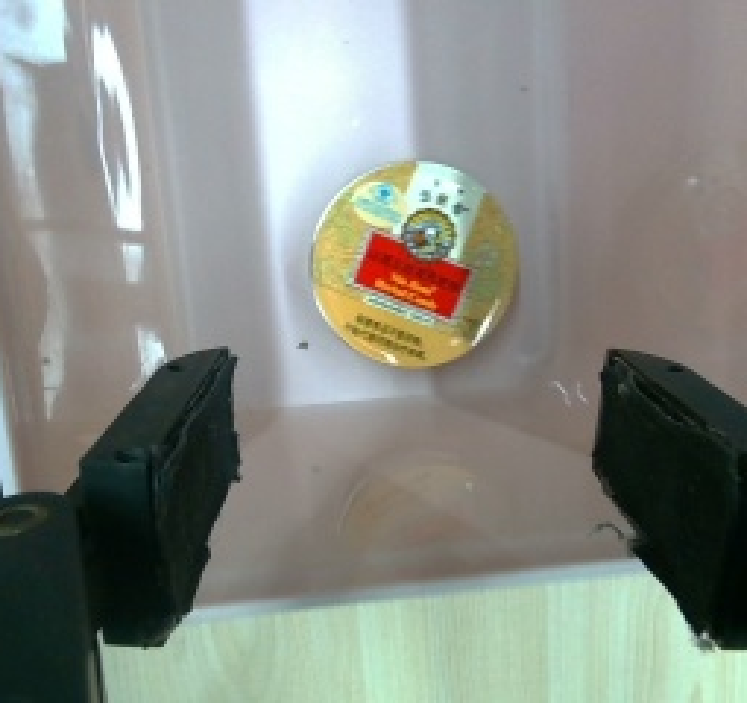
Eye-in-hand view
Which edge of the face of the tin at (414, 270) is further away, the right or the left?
The right edge.
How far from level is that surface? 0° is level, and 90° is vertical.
2°.
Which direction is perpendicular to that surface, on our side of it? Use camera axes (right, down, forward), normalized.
x=0.09, y=0.15, z=-0.98
